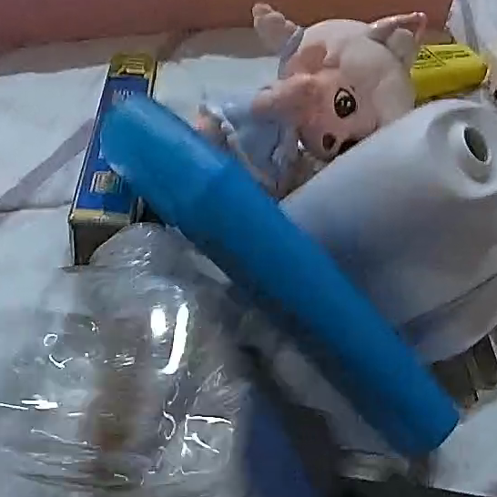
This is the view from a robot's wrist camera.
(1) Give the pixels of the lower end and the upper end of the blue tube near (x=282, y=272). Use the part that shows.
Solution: (x=441, y=442) and (x=112, y=108)
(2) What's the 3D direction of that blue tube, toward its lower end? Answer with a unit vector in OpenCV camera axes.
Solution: [0.71, 0.70, -0.13]
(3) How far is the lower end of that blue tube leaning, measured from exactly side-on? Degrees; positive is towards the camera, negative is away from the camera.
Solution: 4
